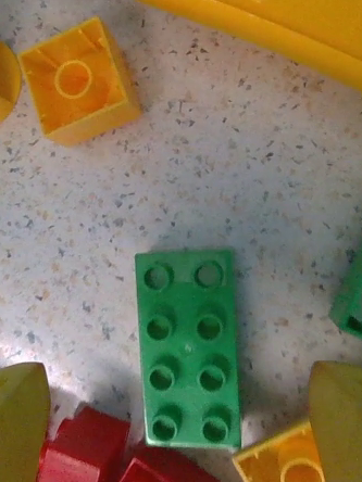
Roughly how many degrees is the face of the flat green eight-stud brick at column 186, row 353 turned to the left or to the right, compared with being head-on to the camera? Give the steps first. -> Normal (right, down, forward): x=-0.16, y=0.03, z=-0.99
Result: 9 degrees left
